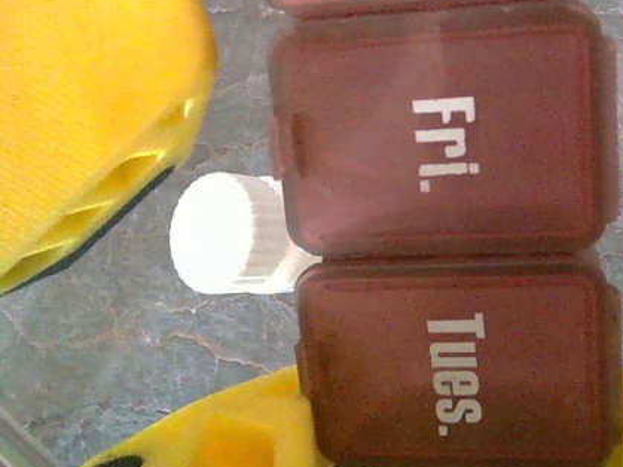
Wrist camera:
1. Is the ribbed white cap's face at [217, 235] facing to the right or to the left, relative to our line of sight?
Left.
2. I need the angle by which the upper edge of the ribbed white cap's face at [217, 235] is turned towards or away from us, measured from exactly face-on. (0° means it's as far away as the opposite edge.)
6 degrees away.
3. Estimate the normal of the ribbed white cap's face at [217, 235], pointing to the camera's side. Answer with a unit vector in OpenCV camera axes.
x=-0.55, y=-0.08, z=-0.83
